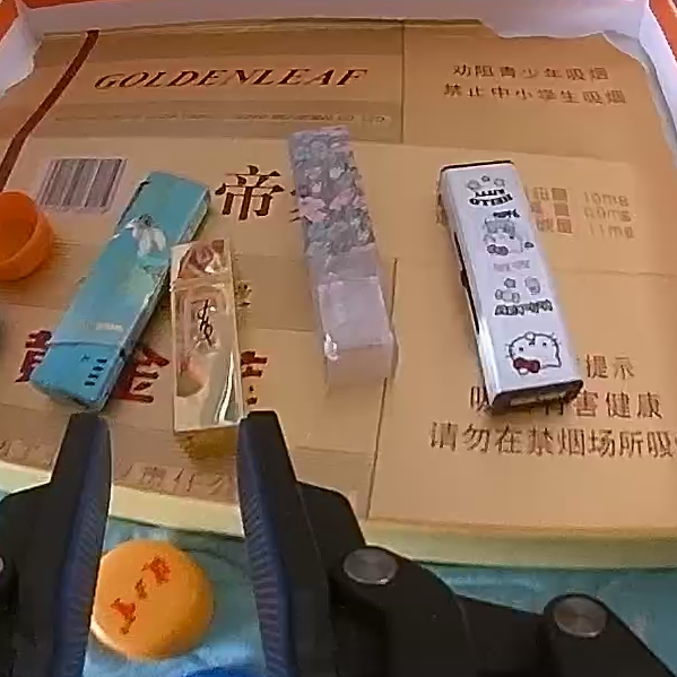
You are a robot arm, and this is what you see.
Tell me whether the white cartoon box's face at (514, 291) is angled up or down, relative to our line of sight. up
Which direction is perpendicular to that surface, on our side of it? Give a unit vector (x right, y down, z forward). [-0.06, -0.48, -0.87]
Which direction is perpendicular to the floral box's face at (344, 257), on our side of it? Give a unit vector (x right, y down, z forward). [-0.16, -0.45, -0.88]
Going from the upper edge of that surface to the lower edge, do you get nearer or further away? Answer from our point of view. nearer
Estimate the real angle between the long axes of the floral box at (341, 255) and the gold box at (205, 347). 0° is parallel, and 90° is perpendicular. 5°
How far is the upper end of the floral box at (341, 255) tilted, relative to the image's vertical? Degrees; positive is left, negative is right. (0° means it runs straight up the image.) 10
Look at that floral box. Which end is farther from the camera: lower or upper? upper
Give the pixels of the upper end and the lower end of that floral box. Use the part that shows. (316, 127) and (361, 385)
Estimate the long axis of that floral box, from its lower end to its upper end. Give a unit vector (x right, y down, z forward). [-0.13, -0.88, 0.47]
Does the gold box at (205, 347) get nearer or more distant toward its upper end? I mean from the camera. more distant
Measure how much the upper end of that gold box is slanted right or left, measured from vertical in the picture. left by 3°
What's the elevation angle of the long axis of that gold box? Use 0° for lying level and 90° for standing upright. 0°
